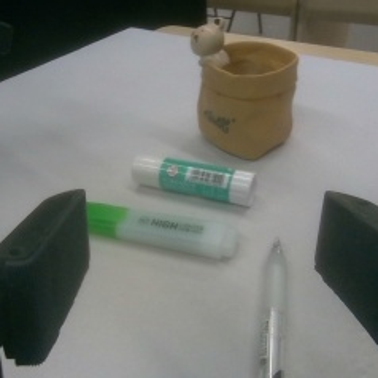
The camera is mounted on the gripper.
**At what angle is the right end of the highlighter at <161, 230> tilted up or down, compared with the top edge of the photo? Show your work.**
Ends: right <236, 246>; left <85, 214>
Result: 12 degrees down

